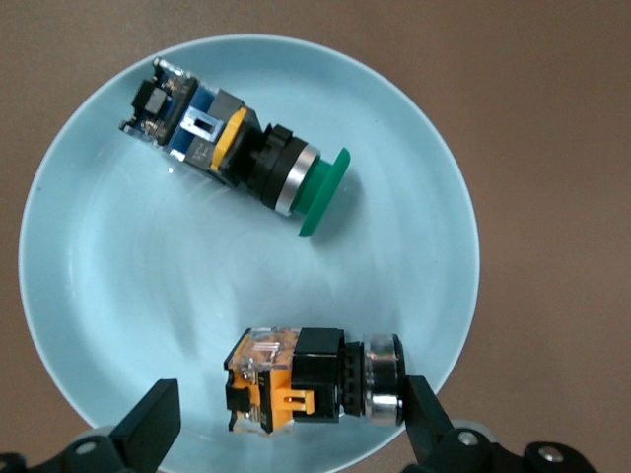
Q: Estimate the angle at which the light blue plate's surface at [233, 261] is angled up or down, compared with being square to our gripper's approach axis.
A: 1° up
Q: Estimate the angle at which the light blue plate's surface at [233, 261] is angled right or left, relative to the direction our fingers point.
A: 3° right
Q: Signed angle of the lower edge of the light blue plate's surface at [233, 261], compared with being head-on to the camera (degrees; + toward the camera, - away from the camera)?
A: -7
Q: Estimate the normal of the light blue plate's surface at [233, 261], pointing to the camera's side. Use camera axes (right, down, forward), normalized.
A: (0.04, 0.05, -1.00)
